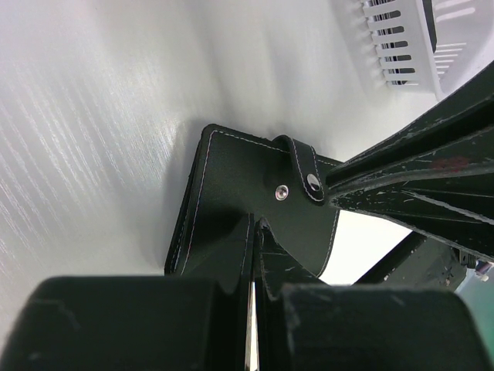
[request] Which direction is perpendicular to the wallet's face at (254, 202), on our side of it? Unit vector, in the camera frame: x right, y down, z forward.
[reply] (0.53, 0.18, -0.83)
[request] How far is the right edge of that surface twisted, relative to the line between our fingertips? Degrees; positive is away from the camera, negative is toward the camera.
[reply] 34
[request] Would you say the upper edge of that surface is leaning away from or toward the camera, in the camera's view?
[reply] toward the camera
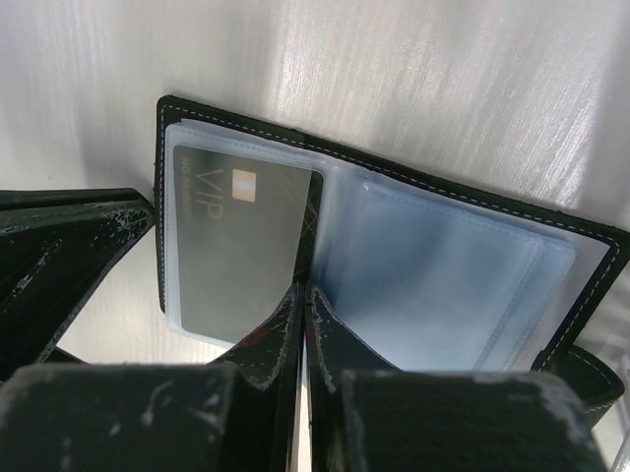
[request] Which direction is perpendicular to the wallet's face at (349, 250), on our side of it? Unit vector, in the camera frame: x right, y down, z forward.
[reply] (-0.32, 0.38, -0.87)
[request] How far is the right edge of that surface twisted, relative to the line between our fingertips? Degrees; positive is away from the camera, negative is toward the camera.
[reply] -19
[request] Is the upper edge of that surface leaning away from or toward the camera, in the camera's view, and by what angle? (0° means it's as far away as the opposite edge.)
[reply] 25 deg toward the camera
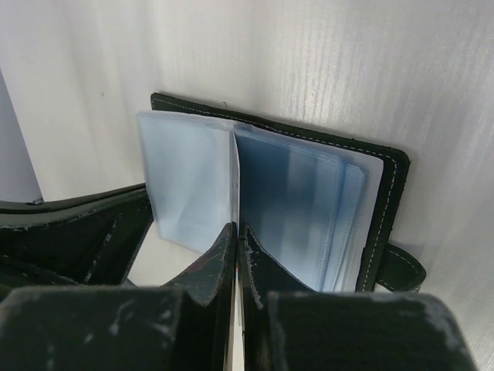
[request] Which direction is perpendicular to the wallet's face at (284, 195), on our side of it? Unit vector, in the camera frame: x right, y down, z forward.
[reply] (-0.60, 0.35, -0.72)
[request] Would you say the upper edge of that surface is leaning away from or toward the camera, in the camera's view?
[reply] toward the camera
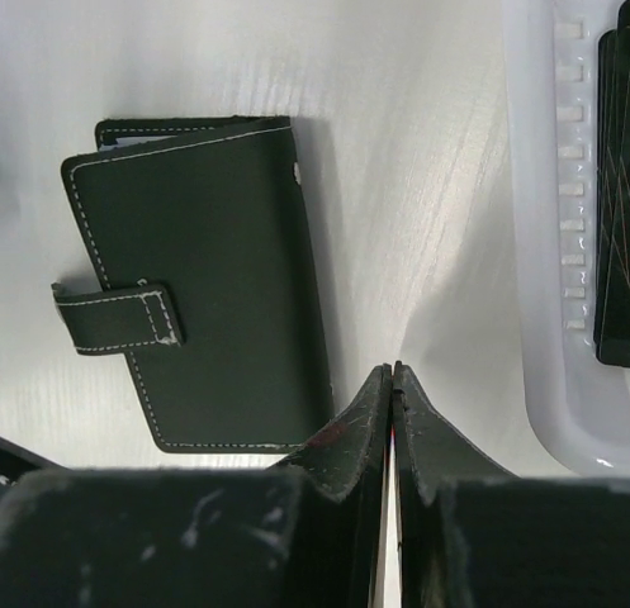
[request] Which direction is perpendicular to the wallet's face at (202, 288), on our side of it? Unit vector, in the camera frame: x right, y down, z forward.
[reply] (-0.40, 0.30, -0.87)
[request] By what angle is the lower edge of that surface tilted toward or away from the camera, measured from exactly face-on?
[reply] 19 deg away from the camera
